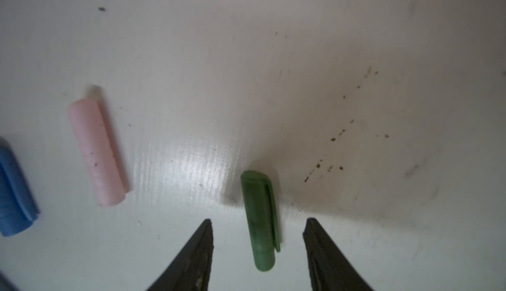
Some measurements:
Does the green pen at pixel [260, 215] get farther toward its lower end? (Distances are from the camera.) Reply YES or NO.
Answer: YES
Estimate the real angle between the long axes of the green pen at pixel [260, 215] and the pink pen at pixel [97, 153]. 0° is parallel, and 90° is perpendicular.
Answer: 3°
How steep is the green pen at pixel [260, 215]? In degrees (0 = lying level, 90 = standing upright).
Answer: 2°
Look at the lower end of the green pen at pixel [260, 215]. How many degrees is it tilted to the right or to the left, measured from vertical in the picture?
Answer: 7° to the right
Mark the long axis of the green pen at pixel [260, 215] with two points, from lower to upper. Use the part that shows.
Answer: [267, 270] and [254, 169]
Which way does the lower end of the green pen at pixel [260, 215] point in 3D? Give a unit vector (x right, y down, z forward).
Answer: x=0.12, y=0.94, z=0.30
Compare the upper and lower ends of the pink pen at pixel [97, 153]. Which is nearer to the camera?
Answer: the upper end
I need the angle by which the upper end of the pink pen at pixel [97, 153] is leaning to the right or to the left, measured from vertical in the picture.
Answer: 17° to the left
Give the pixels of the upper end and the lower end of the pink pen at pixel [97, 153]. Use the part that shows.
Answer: [80, 99] and [113, 205]
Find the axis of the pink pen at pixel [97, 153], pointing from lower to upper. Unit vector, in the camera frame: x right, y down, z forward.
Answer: x=-0.08, y=-0.94, z=-0.34
